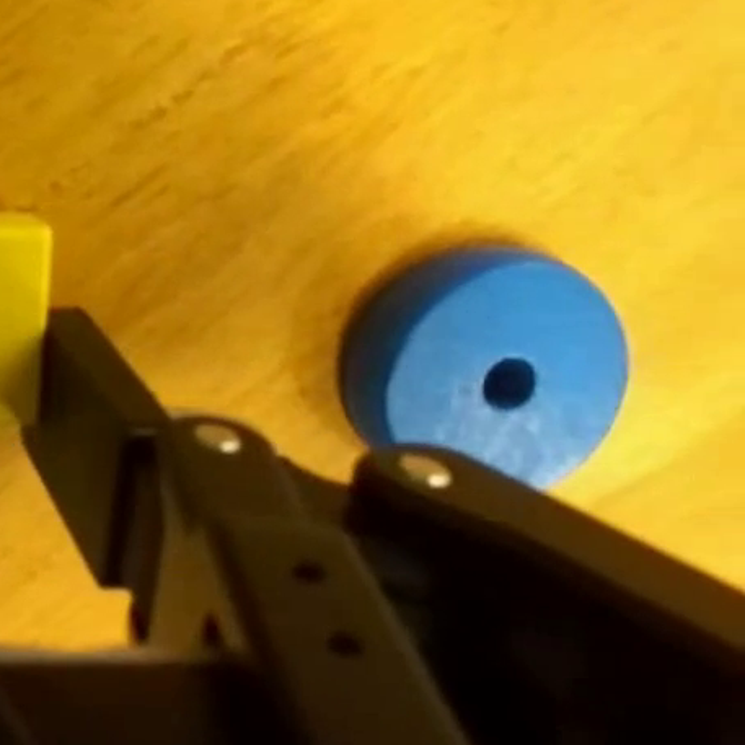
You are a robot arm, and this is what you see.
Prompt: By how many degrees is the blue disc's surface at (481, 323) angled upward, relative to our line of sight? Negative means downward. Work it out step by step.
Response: Normal (right, down, forward): (0.51, 0.28, -0.81)
Result: -18

